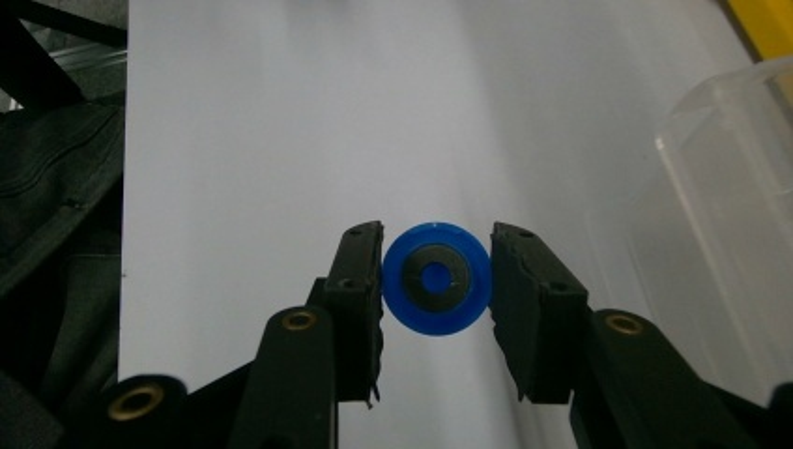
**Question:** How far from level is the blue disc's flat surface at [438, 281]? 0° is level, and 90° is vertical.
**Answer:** 13°

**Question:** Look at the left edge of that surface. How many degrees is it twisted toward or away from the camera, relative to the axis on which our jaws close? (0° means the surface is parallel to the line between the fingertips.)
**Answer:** away from the camera by 3°

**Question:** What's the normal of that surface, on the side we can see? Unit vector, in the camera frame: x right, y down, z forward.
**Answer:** x=-0.04, y=-0.11, z=-0.99

